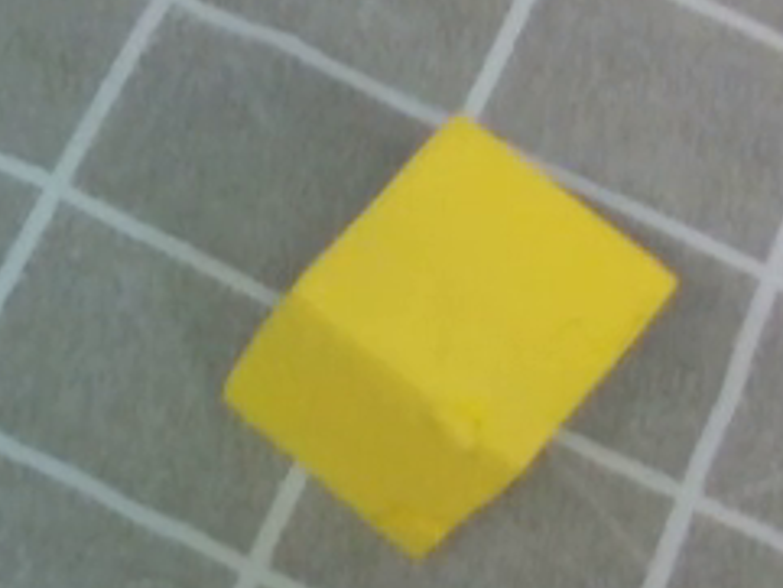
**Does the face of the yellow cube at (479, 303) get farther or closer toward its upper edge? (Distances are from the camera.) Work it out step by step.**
Normal (right, down, forward): [0.32, -0.43, -0.84]
Result: farther

